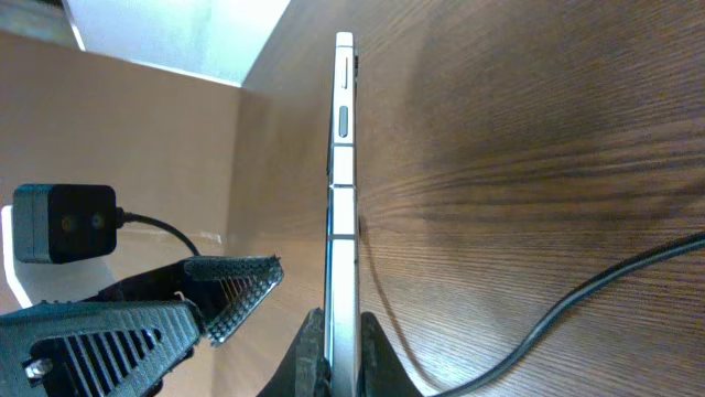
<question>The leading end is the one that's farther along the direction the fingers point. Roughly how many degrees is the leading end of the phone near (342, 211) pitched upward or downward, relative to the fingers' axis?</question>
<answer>30 deg up</answer>
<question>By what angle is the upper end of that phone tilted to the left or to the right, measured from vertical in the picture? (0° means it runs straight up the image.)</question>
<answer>1 deg right</answer>
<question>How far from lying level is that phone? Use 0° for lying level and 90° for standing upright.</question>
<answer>10 deg</answer>
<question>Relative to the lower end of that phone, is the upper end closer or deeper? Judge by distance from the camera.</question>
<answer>Deeper</answer>
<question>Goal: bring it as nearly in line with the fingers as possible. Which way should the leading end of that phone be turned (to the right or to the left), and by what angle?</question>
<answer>0 deg</answer>
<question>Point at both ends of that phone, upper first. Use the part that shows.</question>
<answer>(345, 32) and (339, 396)</answer>
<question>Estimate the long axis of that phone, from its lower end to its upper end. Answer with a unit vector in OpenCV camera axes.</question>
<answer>(0.00, -0.82, 0.57)</answer>
